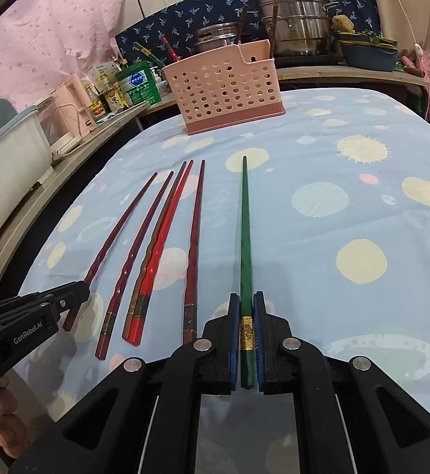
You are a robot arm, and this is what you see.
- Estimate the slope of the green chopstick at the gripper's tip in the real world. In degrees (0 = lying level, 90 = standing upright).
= 6 degrees
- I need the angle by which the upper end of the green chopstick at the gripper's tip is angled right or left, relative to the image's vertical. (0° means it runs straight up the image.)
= Left by 1 degree
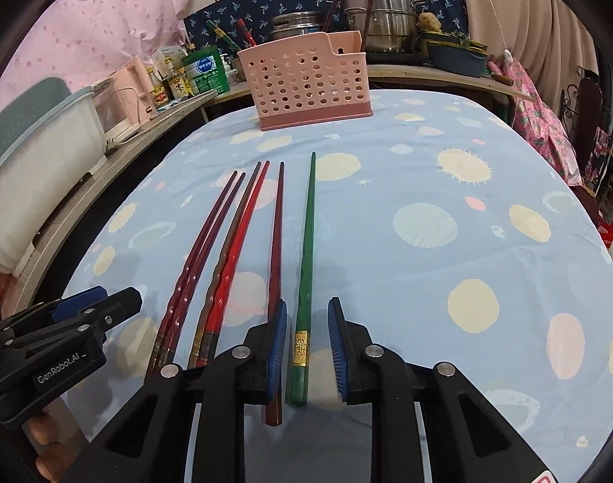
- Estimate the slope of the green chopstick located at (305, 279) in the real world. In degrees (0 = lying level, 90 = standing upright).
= 1 degree
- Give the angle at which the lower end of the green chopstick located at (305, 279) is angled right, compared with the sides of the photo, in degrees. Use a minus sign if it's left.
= -4
